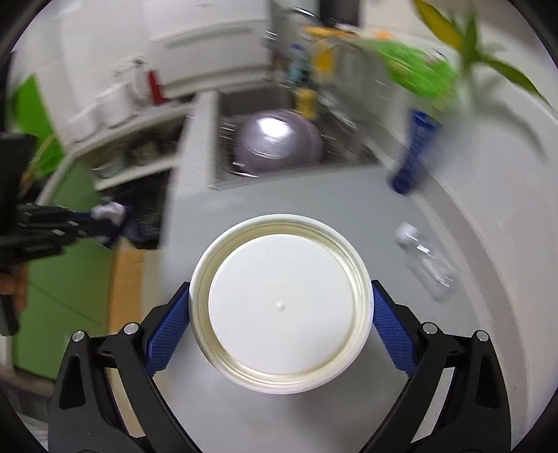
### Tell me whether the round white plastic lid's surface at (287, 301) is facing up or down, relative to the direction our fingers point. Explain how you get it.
Normal (right, down, forward): [-0.01, -0.38, -0.92]
Fingers: [0.00, -0.26, 0.97]
Result: up

